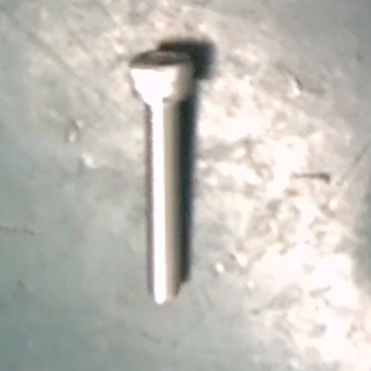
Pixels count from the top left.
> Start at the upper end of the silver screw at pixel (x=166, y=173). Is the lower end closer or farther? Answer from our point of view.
Farther
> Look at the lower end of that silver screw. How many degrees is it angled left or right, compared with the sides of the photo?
1° right
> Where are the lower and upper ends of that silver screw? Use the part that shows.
(x=168, y=302) and (x=163, y=48)
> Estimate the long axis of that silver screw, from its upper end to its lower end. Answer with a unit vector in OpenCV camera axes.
(0.03, 0.90, 0.44)
